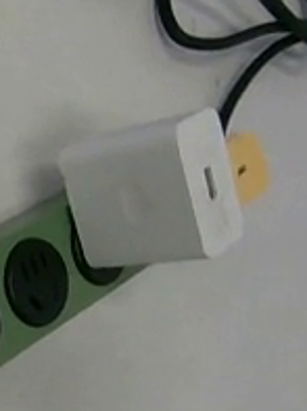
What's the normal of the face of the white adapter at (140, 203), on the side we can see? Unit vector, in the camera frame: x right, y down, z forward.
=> x=-0.51, y=0.32, z=-0.80
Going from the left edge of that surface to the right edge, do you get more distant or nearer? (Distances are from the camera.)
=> nearer
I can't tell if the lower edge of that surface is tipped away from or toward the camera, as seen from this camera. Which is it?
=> away
